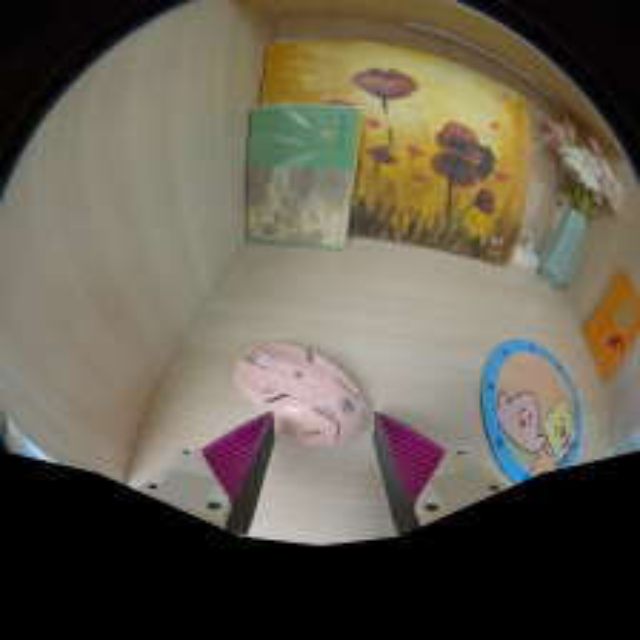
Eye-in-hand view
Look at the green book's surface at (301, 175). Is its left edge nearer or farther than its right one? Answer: Farther.
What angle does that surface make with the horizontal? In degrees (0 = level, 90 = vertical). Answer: 77°.
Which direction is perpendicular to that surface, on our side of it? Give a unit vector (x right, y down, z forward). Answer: [-0.15, 0.55, -0.82]
